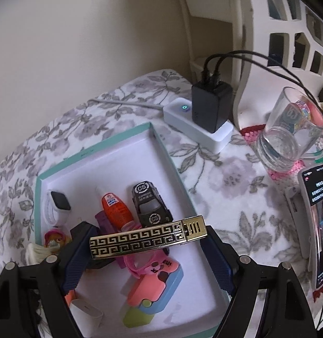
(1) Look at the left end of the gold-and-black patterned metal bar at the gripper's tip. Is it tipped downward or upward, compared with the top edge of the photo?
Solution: Downward
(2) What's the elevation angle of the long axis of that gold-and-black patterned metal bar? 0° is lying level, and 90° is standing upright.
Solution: 13°
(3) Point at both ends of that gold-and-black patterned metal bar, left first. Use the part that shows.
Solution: (90, 250) and (205, 224)
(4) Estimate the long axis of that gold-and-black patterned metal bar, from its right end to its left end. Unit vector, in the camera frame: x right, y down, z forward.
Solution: (-0.96, 0.18, -0.21)
